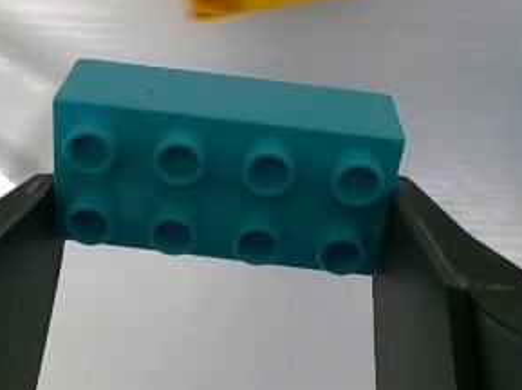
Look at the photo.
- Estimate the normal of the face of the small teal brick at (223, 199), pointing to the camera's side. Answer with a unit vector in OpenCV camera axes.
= [-0.03, 0.49, -0.87]
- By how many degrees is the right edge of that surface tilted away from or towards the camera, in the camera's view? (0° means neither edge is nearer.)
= towards by 5 degrees
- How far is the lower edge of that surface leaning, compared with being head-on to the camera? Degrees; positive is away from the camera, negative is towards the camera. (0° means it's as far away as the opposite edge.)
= 30
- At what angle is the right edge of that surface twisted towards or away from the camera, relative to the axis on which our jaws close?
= towards by 4 degrees
